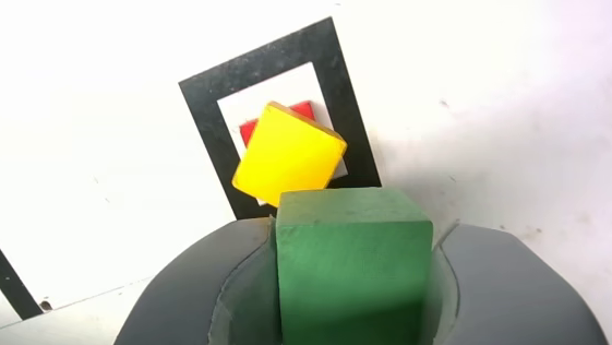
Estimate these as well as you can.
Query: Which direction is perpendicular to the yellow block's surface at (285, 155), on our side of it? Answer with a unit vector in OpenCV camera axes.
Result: x=-0.09, y=0.21, z=-0.97
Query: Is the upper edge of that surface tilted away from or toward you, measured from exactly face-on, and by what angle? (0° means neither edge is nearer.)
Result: Toward by 10°.
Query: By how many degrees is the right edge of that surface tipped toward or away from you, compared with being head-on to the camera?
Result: Toward by 8°.
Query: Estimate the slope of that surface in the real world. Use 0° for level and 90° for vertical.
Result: 6°.
